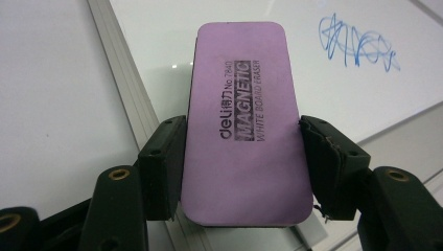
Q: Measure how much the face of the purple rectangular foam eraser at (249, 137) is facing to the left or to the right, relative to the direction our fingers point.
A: To the right by 1°.
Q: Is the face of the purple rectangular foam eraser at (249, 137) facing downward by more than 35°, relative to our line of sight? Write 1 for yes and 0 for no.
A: 0
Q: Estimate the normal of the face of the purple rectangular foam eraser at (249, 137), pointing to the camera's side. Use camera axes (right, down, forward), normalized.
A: [0.01, -0.42, -0.91]
